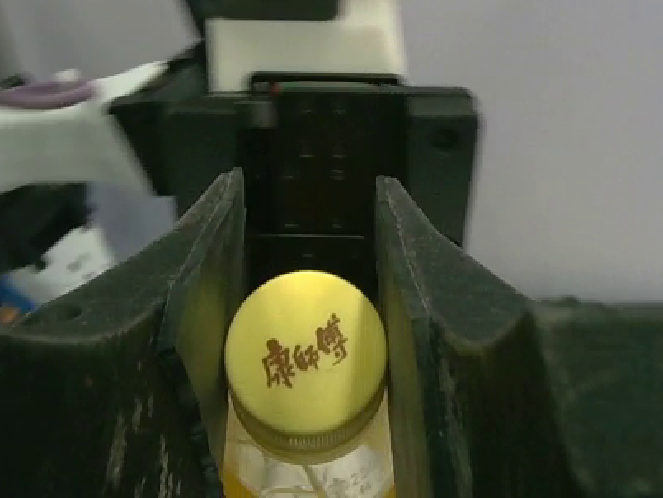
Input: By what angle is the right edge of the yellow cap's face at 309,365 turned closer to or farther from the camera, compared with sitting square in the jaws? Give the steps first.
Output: Normal (right, down, forward): [0.05, -0.28, -0.96]
Line between the fingertips: [1.00, -0.01, -0.03]
Result: 5° farther from the camera
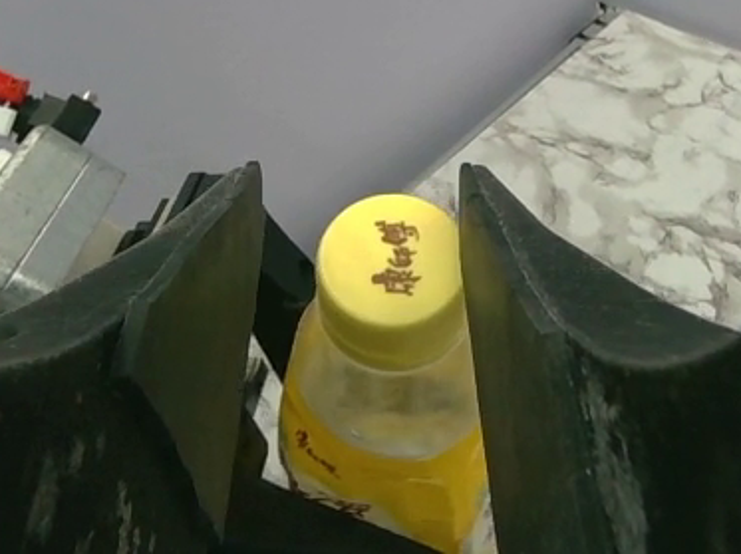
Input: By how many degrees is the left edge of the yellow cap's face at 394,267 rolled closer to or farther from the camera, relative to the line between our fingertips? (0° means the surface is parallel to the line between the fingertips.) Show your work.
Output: Normal (right, down, forward): [-0.02, -0.47, -0.88]
Line between the fingertips: [1.00, -0.01, -0.04]
Result: 1° closer to the camera
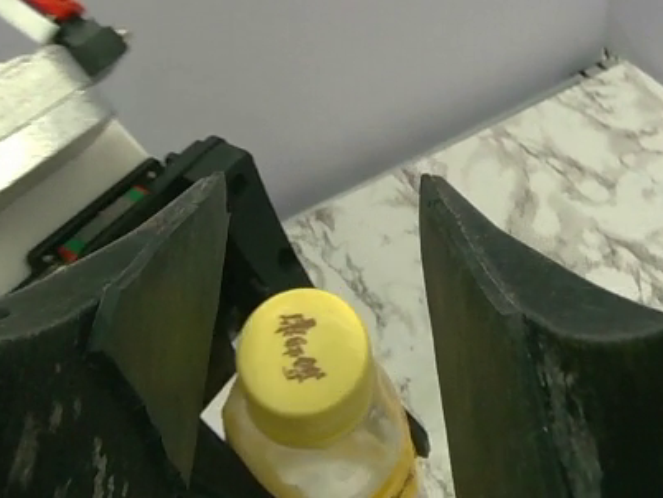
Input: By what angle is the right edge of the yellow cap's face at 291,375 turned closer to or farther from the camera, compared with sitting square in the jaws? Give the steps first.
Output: Normal (right, down, forward): [-0.15, -0.30, -0.94]
Line between the fingertips: [1.00, -0.01, -0.04]
Result: 6° closer to the camera
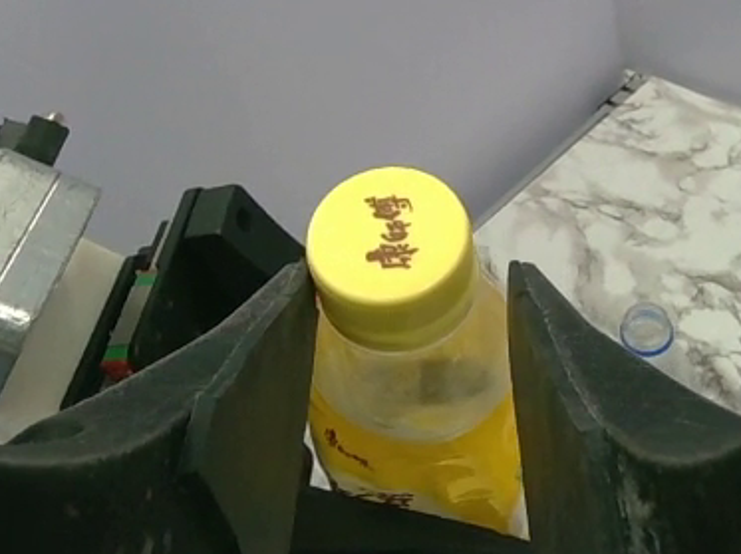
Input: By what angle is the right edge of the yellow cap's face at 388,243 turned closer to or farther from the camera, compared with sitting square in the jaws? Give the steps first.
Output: Normal (right, down, forward): [-0.16, -0.48, -0.86]
Line between the fingertips: [0.99, -0.01, -0.11]
Result: 3° closer to the camera
